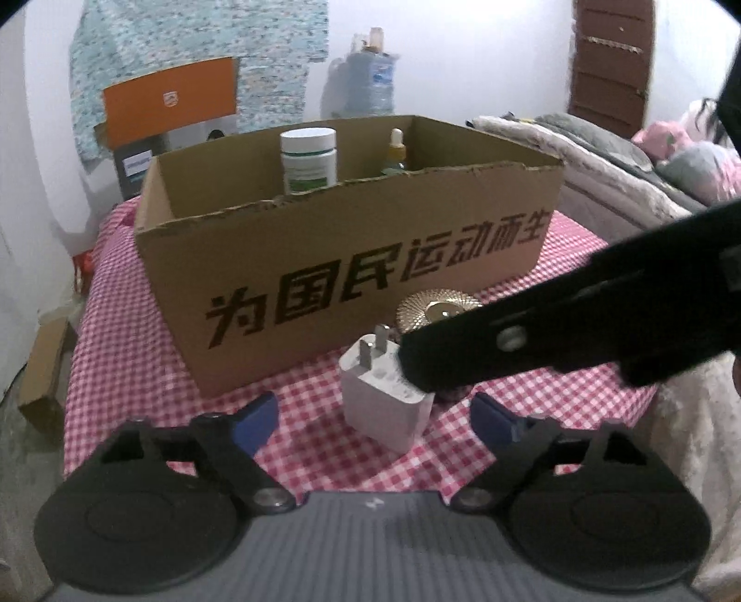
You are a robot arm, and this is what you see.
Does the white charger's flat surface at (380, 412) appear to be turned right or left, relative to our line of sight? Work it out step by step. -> Normal (right, down, forward): x=-0.57, y=0.51, z=-0.65
Result: Left
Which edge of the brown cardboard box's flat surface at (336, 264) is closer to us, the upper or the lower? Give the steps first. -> Normal (right, down, forward): x=0.50, y=0.56, z=-0.66
Result: The upper edge
